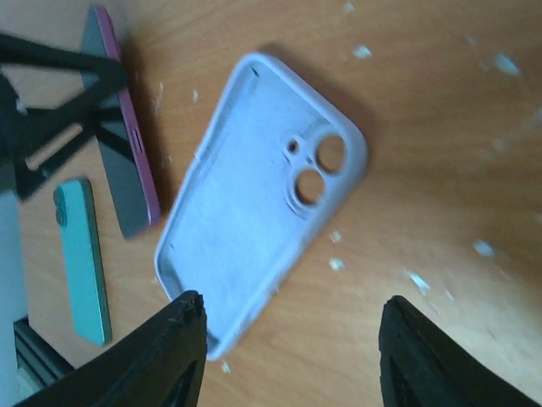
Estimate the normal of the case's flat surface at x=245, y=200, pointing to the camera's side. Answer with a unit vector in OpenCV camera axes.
(-0.66, 0.14, -0.74)
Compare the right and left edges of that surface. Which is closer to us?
right
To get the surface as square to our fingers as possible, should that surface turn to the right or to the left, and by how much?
turn it right by 39°
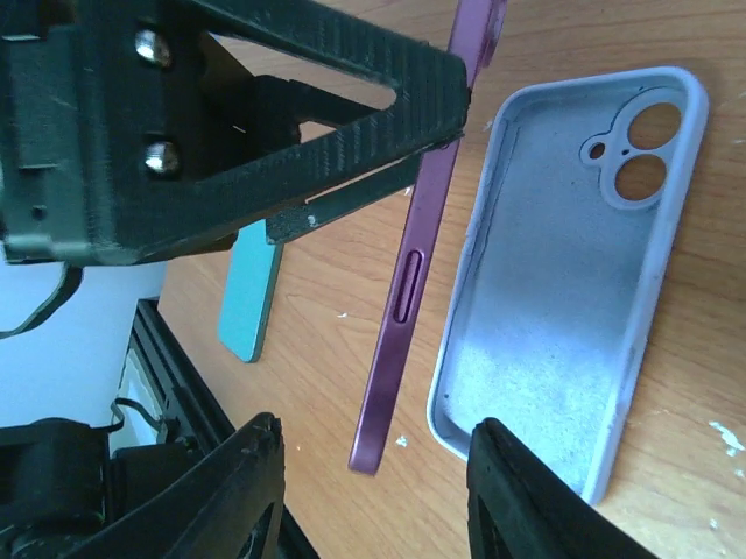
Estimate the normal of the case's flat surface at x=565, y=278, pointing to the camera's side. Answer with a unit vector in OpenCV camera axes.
(-0.75, -0.11, -0.65)
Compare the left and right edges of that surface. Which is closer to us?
right
